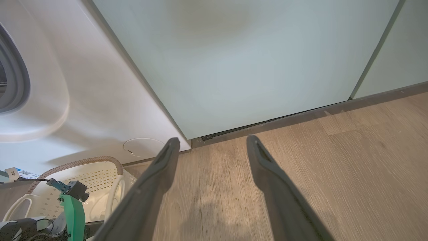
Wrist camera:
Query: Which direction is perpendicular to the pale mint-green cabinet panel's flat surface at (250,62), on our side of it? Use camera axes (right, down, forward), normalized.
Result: (0.13, 0.78, -0.61)
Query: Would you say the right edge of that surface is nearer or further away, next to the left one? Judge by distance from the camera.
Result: further away
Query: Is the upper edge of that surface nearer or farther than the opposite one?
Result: nearer
